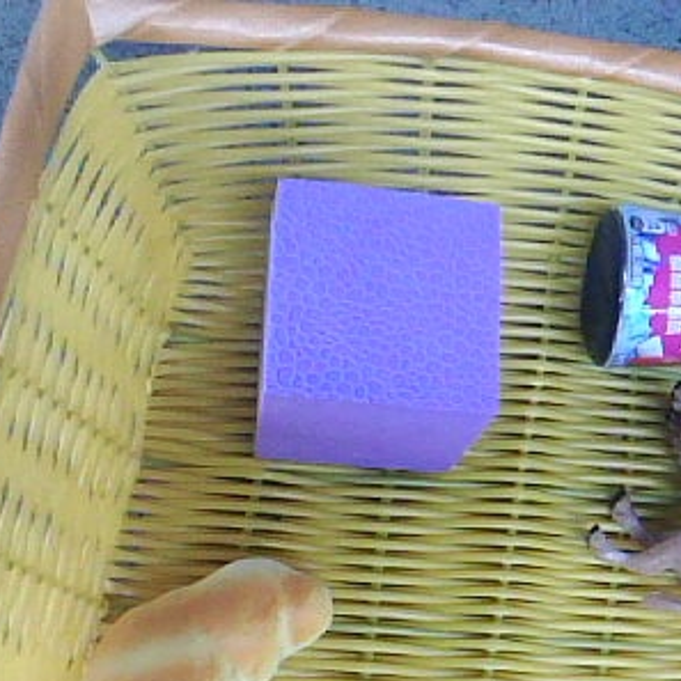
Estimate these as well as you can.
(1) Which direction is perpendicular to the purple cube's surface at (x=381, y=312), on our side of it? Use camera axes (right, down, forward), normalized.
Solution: x=0.09, y=-0.40, z=-0.91
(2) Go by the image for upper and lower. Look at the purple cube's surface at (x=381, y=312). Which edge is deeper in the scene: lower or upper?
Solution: The upper edge.
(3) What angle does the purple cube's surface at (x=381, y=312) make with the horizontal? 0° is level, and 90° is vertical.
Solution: 5 deg.
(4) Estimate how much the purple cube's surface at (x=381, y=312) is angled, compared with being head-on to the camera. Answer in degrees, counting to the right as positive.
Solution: 8
